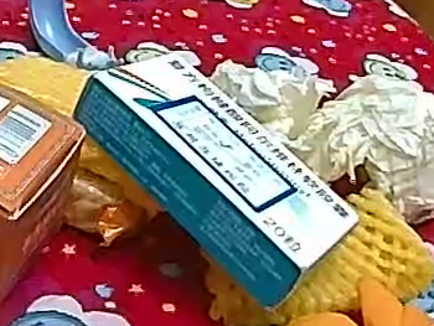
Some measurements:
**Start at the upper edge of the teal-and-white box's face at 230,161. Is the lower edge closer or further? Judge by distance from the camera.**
closer

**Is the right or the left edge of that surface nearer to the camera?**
the left edge

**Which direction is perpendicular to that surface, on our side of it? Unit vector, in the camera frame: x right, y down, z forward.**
[0.49, -0.72, -0.50]

